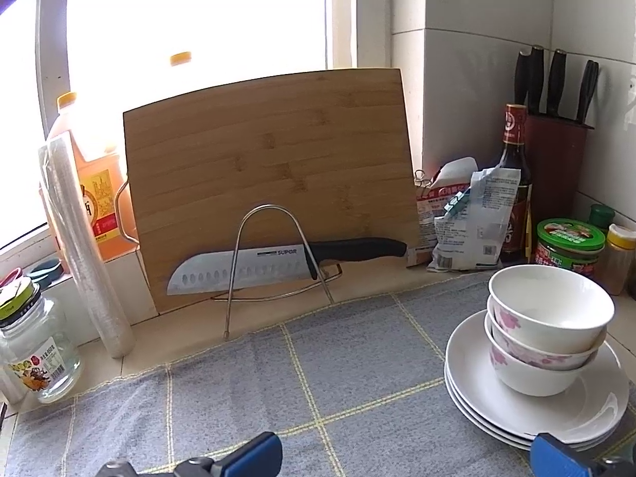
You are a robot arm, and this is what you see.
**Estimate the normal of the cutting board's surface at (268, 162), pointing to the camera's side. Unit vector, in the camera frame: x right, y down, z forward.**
[0.21, 0.06, -0.98]

